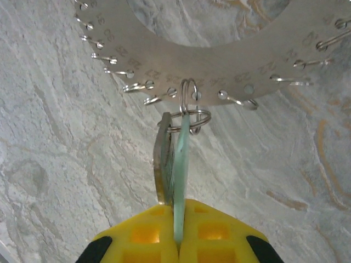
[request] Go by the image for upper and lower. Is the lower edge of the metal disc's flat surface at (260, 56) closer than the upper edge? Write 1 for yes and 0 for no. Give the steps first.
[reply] Normal (right, down, forward): x=-0.26, y=-0.21, z=-0.94
Result: 1
